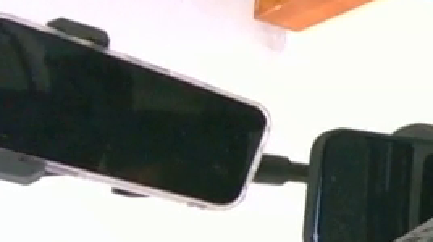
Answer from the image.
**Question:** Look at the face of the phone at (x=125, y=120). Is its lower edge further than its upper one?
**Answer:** No

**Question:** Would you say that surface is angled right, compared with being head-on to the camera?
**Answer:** Yes

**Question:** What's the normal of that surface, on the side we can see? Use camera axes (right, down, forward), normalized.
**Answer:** [0.24, -0.21, -0.95]

